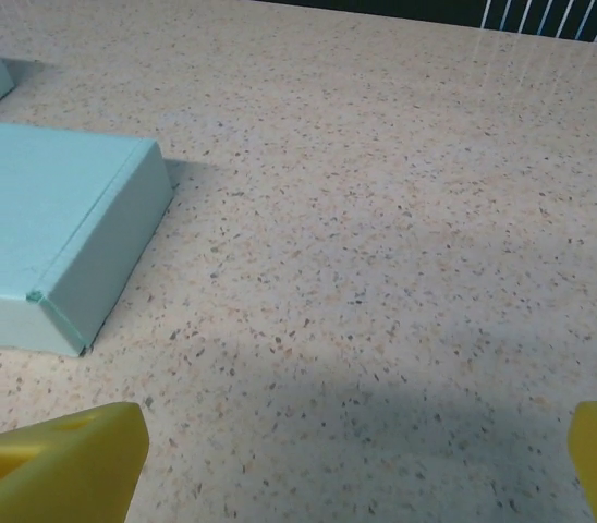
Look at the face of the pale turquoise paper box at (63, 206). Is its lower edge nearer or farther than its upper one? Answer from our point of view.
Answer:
Nearer.
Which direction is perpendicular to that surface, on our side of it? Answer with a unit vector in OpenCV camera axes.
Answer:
x=-0.04, y=-0.63, z=-0.78
